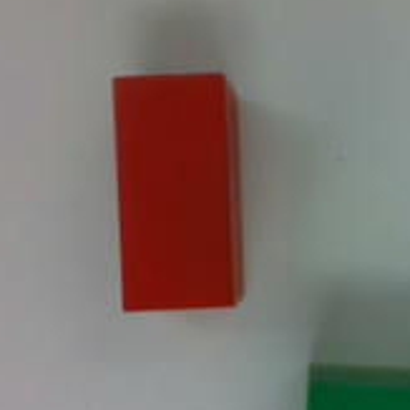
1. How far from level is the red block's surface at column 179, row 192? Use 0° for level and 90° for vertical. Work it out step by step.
Normal (right, down, forward): x=-0.10, y=0.00, z=-1.00
Up: x=-0.13, y=-0.02, z=-0.99
Result: 2°
